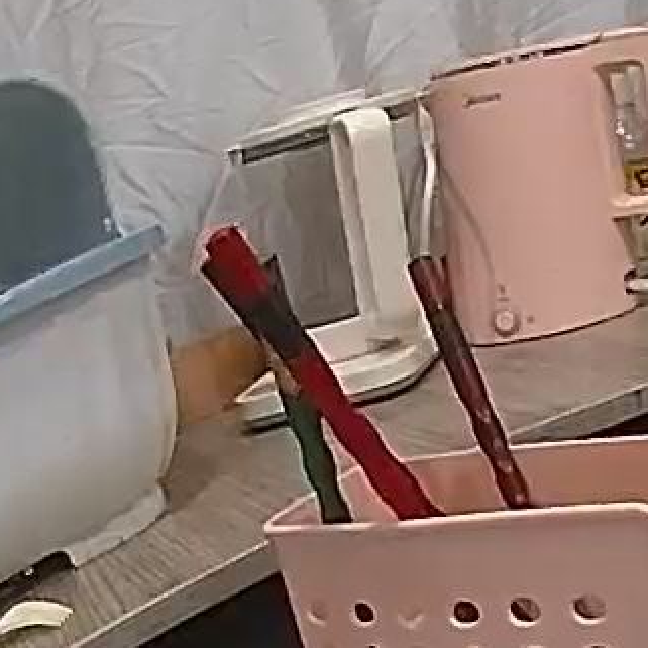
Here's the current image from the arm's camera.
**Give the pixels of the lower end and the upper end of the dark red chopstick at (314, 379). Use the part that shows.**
(424, 522) and (207, 237)

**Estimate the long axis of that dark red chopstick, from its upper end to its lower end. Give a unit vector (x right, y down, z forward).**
x=0.58, y=0.77, z=0.28

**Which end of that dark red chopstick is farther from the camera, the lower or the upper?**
Lower

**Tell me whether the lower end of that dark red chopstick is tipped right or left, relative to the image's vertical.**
Right

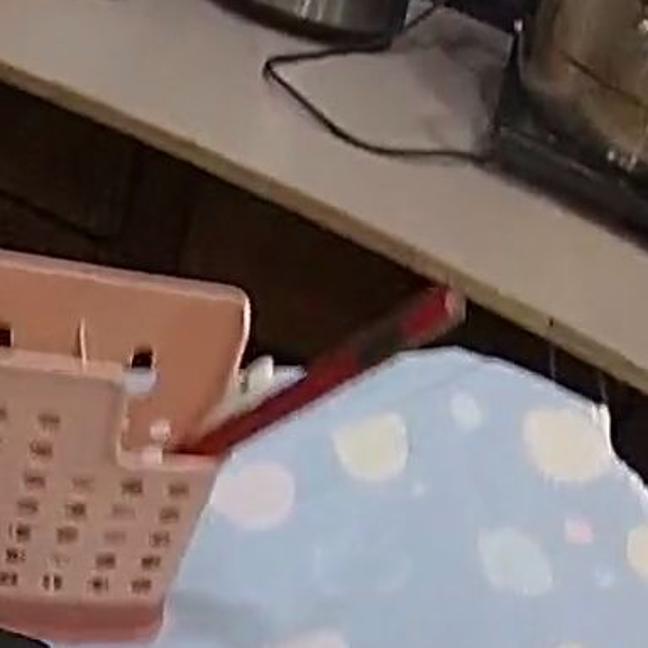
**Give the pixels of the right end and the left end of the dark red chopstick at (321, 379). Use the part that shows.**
(461, 294) and (177, 459)

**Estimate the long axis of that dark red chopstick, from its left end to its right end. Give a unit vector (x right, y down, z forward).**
x=0.73, y=-0.44, z=-0.52

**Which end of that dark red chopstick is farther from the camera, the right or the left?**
Left

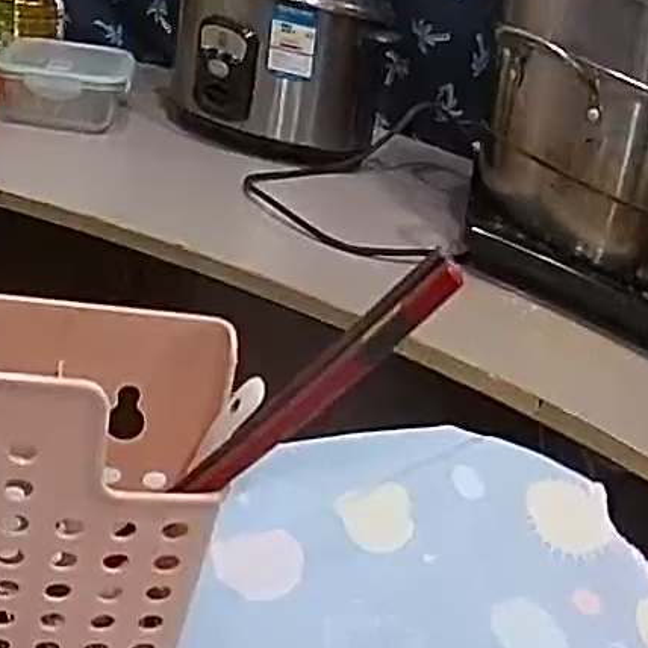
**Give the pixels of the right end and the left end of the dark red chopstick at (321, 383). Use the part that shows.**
(454, 260) and (181, 501)

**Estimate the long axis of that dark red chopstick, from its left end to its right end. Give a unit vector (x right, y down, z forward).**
x=0.69, y=-0.61, z=-0.40

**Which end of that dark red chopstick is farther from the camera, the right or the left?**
Left

